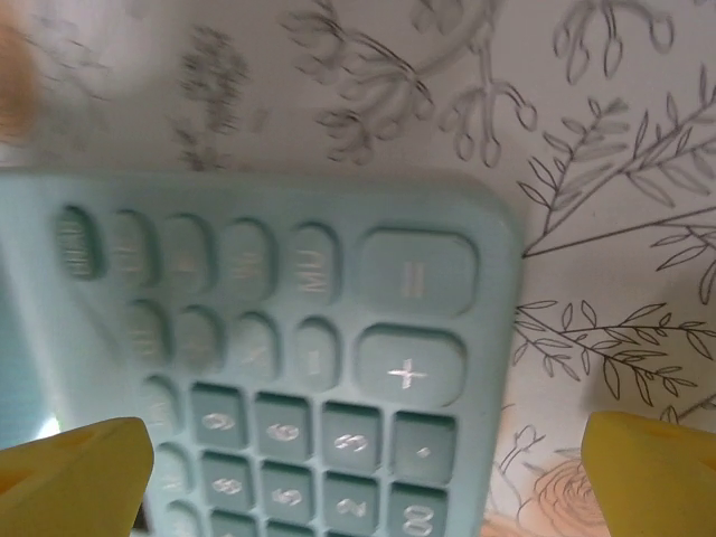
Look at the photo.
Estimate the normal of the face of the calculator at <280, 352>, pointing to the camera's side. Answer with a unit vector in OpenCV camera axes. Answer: [-0.21, 0.37, -0.91]
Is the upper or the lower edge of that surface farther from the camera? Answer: the lower edge
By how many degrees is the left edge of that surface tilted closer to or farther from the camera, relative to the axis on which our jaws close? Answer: 12° farther from the camera
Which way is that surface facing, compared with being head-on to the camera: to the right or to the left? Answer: to the left
